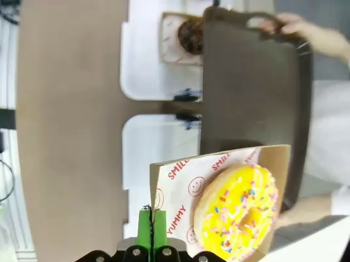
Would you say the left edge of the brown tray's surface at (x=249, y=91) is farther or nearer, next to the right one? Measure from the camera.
Nearer
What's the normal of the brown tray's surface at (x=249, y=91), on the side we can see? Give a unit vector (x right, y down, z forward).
[0.43, 0.10, -0.90]
